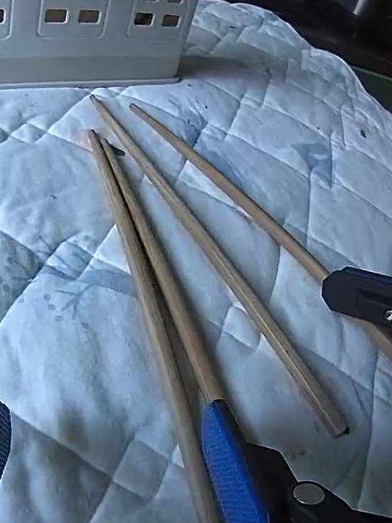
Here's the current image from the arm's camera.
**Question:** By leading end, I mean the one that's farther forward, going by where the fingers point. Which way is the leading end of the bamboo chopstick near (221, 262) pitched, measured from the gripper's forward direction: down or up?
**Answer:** up

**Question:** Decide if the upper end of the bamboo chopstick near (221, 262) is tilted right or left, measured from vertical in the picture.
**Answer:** left

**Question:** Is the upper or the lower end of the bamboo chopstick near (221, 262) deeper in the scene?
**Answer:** upper

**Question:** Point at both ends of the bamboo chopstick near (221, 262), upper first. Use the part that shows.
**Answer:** (89, 99) and (339, 435)

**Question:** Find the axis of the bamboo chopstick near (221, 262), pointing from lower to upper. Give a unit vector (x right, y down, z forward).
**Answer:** [-0.52, -0.73, 0.45]

